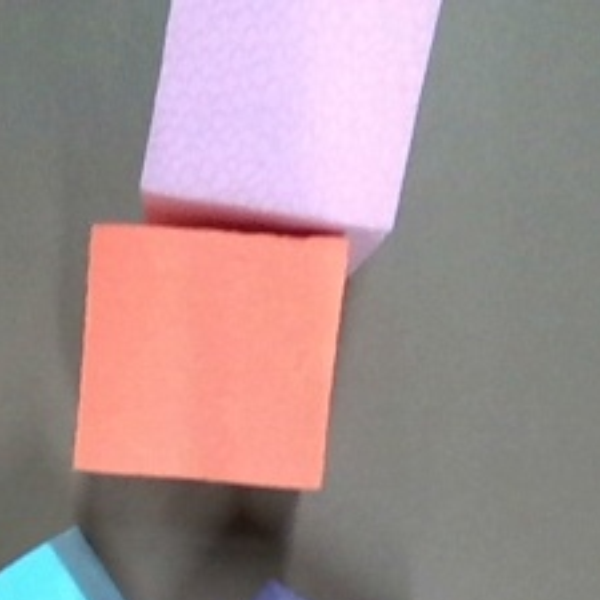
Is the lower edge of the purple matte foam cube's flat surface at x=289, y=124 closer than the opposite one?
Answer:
yep
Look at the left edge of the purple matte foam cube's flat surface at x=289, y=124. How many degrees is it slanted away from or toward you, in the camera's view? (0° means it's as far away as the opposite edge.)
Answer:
4 degrees toward
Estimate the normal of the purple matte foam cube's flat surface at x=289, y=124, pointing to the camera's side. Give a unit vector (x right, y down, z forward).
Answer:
(0.08, -0.13, -0.99)
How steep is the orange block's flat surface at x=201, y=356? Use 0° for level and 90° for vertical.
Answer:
0 degrees
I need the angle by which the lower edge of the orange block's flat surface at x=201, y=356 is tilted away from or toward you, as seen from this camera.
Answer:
5 degrees toward
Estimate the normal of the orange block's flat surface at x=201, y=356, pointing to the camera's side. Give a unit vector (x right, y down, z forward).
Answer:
(0.07, -0.13, -0.99)
